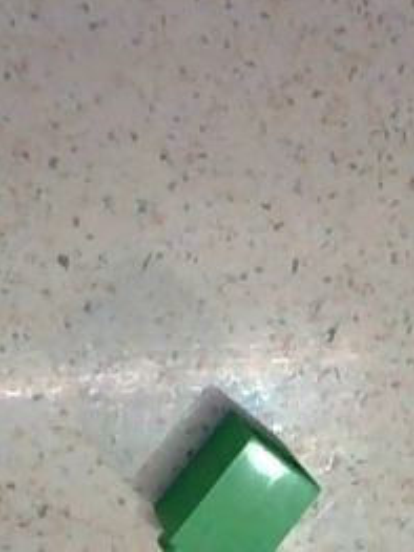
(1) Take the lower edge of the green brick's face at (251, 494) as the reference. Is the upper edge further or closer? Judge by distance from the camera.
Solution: Closer
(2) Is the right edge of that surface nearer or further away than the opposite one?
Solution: Further away
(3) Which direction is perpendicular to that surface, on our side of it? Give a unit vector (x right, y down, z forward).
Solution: (0.34, 0.31, -0.89)
